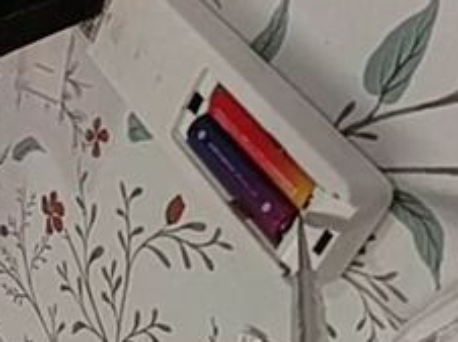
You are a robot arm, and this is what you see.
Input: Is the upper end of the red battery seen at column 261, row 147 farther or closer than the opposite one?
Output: Farther.
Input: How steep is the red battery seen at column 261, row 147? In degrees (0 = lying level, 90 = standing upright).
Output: 2 degrees.
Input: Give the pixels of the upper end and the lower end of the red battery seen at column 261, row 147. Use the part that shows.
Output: column 210, row 94 and column 312, row 201
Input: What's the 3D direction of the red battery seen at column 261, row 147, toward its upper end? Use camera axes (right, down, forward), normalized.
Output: [-0.56, -0.63, 0.54]
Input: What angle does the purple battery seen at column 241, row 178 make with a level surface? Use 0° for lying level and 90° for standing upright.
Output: 2 degrees.
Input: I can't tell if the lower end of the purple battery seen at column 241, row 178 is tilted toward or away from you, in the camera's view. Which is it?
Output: Toward me.
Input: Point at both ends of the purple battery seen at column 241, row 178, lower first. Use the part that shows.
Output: column 289, row 232 and column 193, row 123
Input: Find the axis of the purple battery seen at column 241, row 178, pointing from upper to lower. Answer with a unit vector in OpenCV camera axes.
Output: [0.55, 0.64, -0.54]
